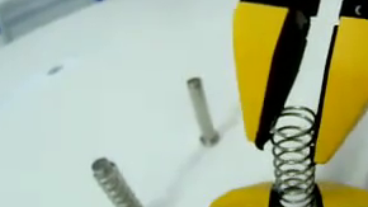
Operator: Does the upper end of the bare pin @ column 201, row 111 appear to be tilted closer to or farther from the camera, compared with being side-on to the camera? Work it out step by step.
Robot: Ends: upper column 193, row 77; lower column 211, row 145
Axis, lower to upper (right, down, forward): [-0.24, -0.81, -0.53]
Result: Closer to the camera
